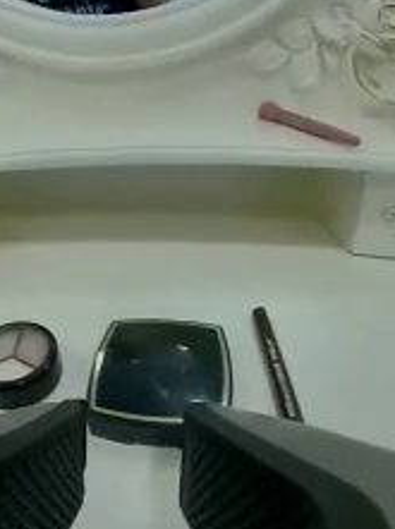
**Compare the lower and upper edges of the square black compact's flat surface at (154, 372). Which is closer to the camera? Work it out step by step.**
Normal (right, down, forward): [0.04, -0.83, -0.56]
Result: lower

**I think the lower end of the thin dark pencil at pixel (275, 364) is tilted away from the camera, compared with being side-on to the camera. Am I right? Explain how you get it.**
Ends: lower (293, 423); upper (257, 308)
Axis, upper to lower (right, down, forward): [0.10, 0.58, -0.81]
Result: no

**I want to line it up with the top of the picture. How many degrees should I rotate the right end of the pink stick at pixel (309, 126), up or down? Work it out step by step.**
Ends: right (360, 145); left (258, 108)
Result: turn it up by 20°

